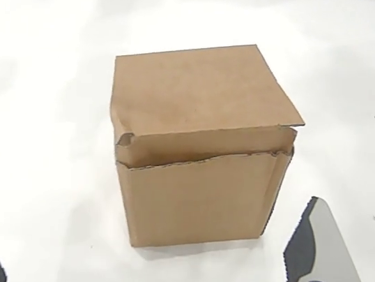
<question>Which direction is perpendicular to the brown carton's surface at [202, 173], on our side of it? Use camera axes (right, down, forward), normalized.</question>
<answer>x=0.14, y=0.67, z=-0.73</answer>
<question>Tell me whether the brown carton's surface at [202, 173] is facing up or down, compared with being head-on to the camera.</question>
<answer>Down</answer>
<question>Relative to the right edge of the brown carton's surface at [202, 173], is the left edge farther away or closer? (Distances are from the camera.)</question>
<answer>Closer</answer>
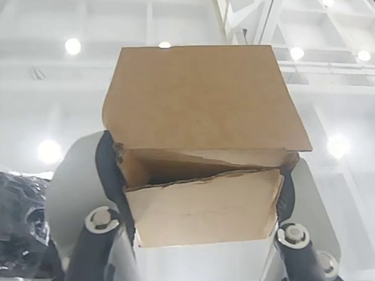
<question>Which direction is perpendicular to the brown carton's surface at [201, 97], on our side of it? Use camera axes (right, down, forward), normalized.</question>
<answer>x=0.00, y=-0.70, z=-0.71</answer>
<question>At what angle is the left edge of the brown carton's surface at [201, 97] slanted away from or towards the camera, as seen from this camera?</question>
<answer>3° towards</answer>
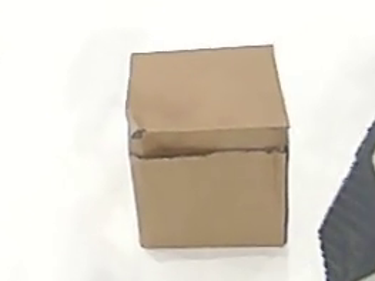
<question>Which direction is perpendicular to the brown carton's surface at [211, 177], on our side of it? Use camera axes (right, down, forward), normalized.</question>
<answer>x=0.02, y=0.69, z=-0.73</answer>
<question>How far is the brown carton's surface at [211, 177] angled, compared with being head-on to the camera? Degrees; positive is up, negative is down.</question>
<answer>-46</answer>
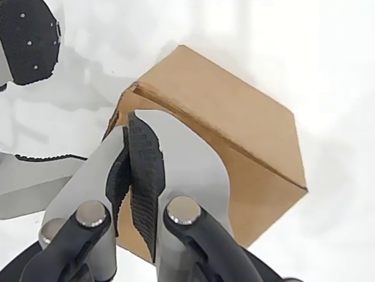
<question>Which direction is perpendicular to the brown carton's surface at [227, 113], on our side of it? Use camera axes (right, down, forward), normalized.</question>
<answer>x=0.49, y=-0.72, z=-0.49</answer>
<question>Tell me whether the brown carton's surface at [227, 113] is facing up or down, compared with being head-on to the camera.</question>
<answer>Up</answer>
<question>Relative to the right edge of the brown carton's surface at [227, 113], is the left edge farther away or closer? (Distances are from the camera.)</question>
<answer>Closer</answer>
